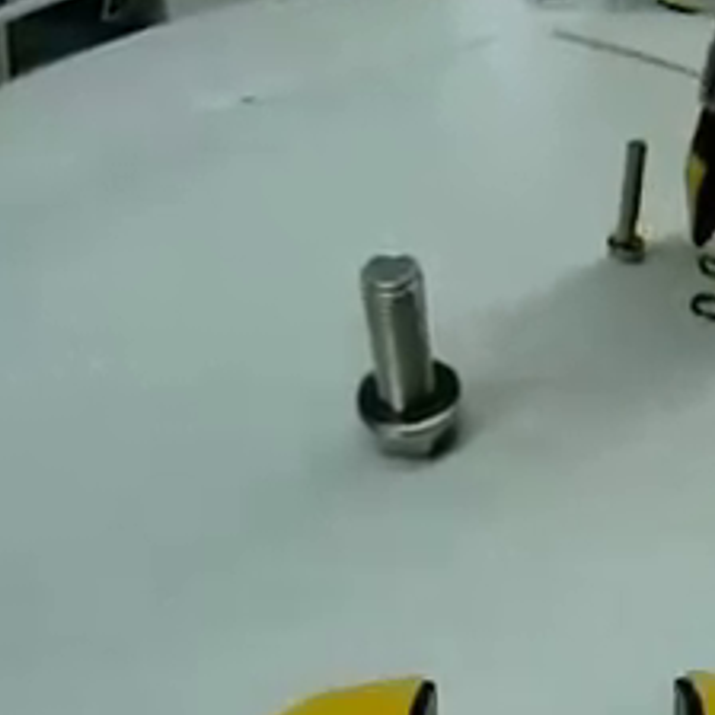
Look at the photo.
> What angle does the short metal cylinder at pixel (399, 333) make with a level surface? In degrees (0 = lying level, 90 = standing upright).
87°
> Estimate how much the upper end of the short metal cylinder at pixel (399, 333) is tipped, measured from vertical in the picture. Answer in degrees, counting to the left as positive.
8
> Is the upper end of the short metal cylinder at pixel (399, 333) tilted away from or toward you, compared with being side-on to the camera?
toward
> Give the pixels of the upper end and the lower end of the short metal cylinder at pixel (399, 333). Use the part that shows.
(388, 255) and (410, 412)
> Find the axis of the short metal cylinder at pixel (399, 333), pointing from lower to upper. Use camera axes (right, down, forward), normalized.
[-0.16, -0.79, -0.59]
